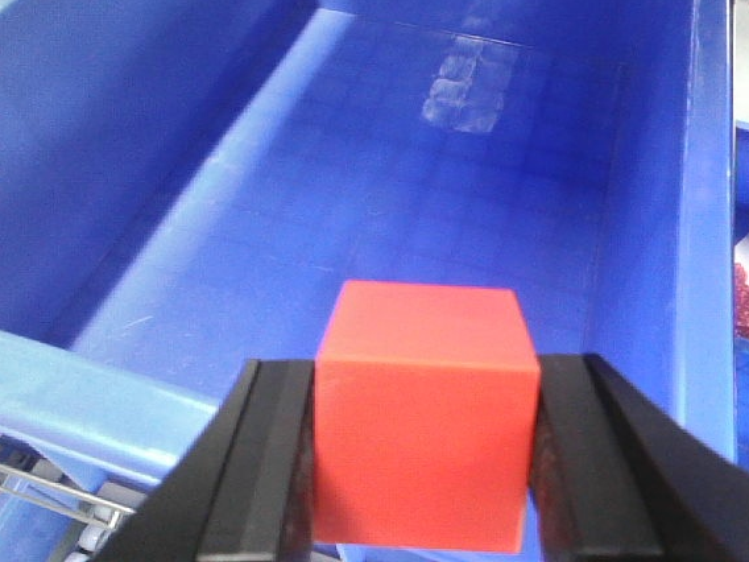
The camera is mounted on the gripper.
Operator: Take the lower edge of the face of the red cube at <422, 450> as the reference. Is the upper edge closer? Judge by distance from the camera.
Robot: Yes.
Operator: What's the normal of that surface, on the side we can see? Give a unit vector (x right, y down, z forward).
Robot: (-0.05, 0.44, -0.90)
